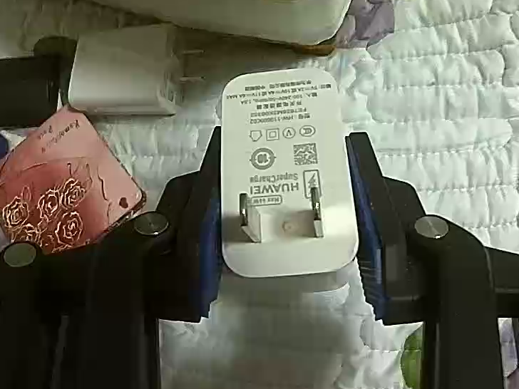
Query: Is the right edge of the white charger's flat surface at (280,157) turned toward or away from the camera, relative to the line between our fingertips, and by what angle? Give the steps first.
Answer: Normal (right, down, forward): x=-0.17, y=-0.33, z=-0.93
Line between the fingertips: x=1.00, y=0.02, z=-0.07
Result: Toward the camera by 6 deg
